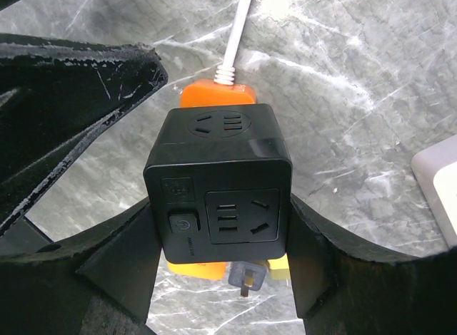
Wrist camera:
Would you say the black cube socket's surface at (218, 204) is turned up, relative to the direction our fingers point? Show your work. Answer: Normal (right, down, forward): (0.00, 0.51, -0.86)
Fingers: (0.02, -0.78, 0.63)
Result: Yes.
